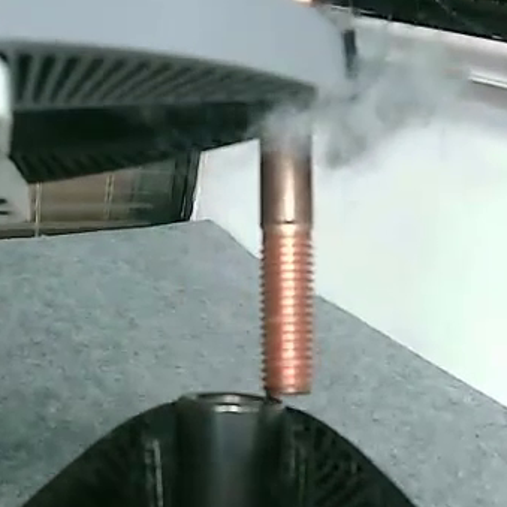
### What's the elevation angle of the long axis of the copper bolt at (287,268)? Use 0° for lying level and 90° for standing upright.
65 deg

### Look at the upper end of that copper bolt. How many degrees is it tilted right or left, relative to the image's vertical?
1 deg right

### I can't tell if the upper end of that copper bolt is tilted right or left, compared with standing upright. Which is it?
left

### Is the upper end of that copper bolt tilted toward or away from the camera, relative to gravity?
away

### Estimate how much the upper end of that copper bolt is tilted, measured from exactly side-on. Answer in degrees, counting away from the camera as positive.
1

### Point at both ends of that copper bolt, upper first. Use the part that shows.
(289,136) and (286,397)

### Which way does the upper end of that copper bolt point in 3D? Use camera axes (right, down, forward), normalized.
[0.01, -1.00, 0.04]

